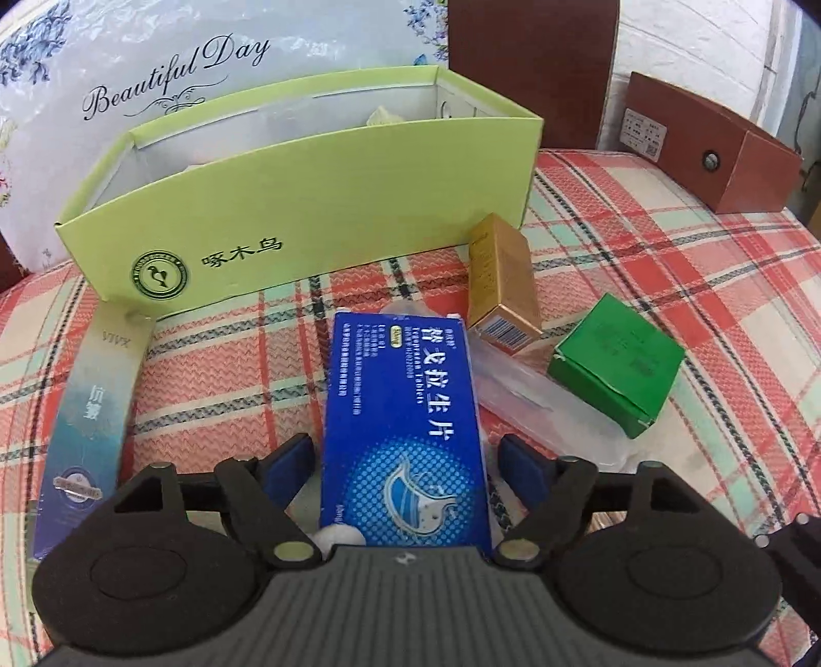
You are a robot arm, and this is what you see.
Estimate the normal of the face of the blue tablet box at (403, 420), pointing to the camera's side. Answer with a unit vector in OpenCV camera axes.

x=0.05, y=-0.65, z=-0.76

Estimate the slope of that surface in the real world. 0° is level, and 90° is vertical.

3°

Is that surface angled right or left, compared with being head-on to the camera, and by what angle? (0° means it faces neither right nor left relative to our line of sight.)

right by 2°

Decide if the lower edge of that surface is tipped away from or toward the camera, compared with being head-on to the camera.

toward the camera

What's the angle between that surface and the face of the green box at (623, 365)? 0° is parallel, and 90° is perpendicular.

2°

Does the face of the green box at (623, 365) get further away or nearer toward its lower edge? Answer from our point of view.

nearer

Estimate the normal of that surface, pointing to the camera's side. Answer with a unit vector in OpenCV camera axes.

x=0.02, y=-0.63, z=-0.78

